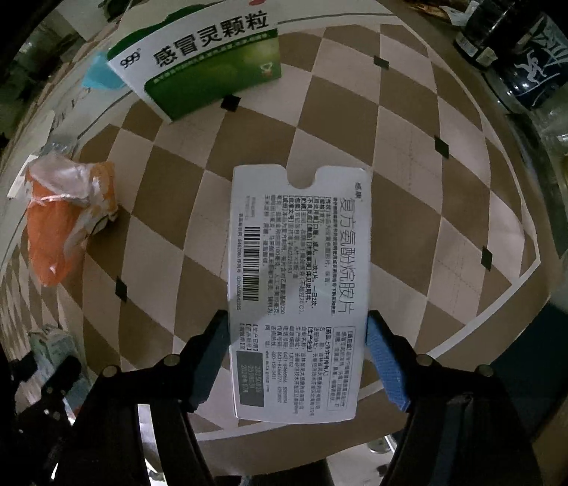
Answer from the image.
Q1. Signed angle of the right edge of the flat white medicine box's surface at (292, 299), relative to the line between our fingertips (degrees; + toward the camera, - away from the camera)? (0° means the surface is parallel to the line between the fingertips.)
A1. -1

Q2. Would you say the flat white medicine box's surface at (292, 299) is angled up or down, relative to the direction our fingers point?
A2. Up

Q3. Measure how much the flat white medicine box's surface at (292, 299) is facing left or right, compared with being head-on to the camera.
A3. Left by 1 degree

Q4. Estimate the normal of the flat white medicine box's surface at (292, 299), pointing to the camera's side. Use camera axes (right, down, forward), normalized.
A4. (-0.05, -0.08, -1.00)

